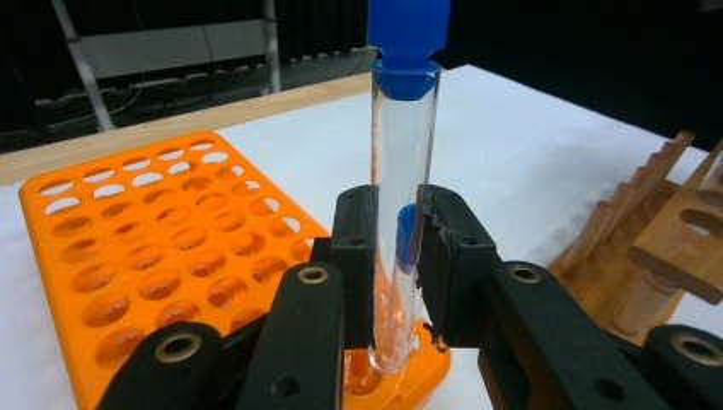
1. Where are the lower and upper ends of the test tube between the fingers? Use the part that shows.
(389, 372) and (408, 61)
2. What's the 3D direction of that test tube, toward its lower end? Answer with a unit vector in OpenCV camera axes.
x=0.00, y=0.87, z=0.49
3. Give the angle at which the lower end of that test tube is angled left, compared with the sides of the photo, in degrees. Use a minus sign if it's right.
3
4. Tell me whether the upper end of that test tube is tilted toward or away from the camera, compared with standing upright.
Away from the camera
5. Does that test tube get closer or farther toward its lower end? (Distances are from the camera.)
Farther
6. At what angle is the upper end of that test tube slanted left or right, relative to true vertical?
6 degrees left
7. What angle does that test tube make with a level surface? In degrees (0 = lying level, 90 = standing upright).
80 degrees
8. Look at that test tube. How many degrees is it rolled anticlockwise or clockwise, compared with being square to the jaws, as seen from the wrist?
0 degrees
